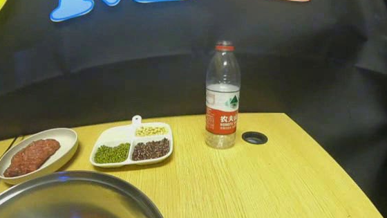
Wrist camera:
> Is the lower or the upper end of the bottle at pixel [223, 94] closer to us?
Upper
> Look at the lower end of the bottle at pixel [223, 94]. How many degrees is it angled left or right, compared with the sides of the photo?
Left by 2 degrees
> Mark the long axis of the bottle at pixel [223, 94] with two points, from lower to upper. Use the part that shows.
[220, 148] and [224, 41]
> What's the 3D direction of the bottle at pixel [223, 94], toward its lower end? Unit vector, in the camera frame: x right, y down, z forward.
x=0.00, y=0.97, z=0.22
